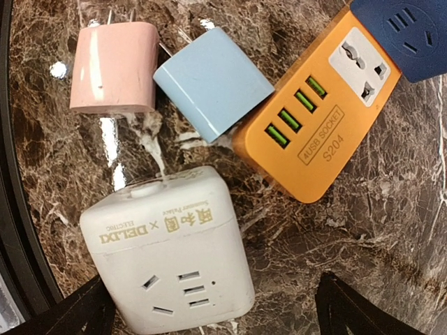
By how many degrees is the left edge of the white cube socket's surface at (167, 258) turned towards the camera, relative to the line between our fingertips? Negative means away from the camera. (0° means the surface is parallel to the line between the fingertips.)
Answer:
7
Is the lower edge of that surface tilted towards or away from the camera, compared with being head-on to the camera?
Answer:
Away from the camera.
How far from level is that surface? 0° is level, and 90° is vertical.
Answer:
1 degree.
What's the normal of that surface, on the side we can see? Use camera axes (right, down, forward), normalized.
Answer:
x=0.13, y=0.09, z=-0.99
